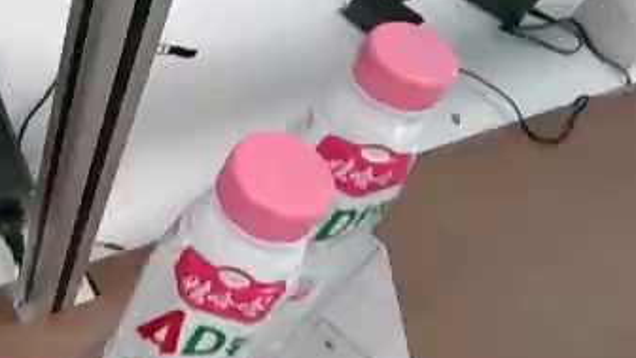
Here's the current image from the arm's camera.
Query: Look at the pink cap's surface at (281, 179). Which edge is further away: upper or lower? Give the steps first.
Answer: Normal (right, down, forward): [0.39, -0.55, -0.74]
Result: The upper edge.
